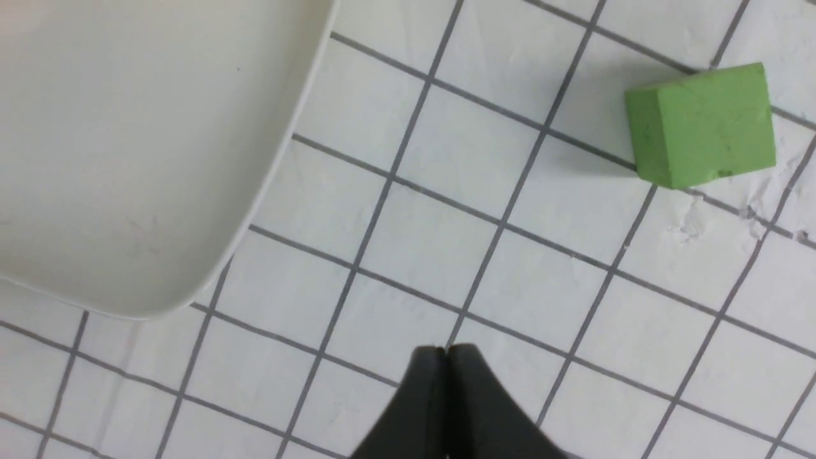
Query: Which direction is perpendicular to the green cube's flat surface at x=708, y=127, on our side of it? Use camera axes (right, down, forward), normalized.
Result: [-0.06, 0.19, -0.98]
